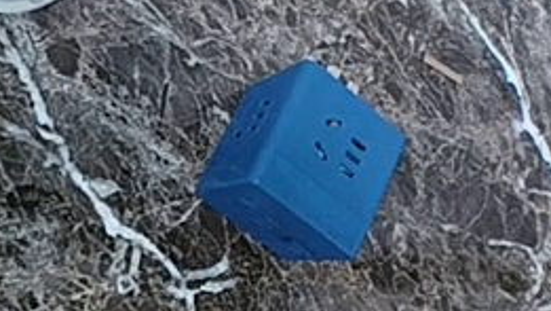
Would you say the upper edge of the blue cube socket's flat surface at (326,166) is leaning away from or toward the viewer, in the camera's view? Away from the viewer
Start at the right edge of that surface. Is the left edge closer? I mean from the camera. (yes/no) Yes
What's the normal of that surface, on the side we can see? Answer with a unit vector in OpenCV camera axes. [0.49, -0.13, -0.86]
